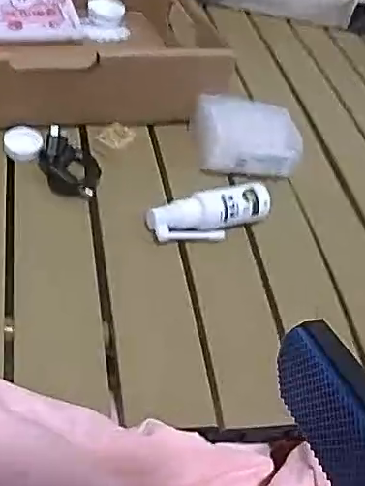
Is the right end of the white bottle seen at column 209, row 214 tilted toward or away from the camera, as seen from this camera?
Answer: away from the camera
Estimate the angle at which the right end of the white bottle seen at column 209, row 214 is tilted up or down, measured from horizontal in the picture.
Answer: up by 17°
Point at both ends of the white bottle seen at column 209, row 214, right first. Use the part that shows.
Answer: column 269, row 195 and column 148, row 231
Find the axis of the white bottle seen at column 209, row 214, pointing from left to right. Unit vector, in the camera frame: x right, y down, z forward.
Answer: x=0.89, y=-0.26, z=0.37
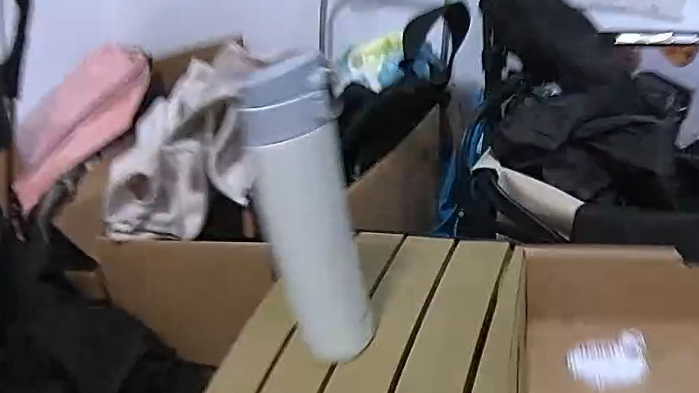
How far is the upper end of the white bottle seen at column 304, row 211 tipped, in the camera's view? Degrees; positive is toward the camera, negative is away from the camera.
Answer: 30
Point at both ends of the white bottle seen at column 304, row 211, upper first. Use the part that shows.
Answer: column 278, row 61 and column 349, row 358
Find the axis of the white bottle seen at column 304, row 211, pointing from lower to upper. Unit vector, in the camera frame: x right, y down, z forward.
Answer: x=-0.19, y=-0.87, z=-0.46
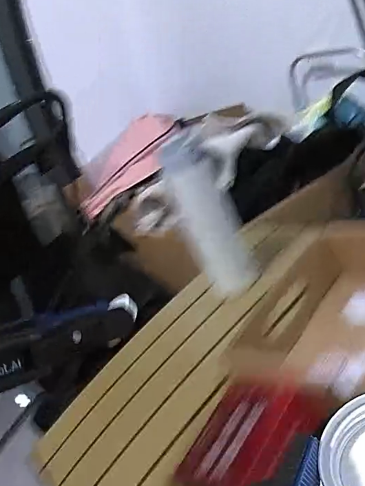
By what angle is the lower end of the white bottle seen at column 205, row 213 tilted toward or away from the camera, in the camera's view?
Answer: away from the camera by 19°
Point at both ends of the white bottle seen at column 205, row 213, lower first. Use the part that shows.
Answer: column 238, row 294 and column 175, row 133
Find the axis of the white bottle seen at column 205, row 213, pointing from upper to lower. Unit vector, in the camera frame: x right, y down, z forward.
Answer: x=0.40, y=0.84, z=0.35
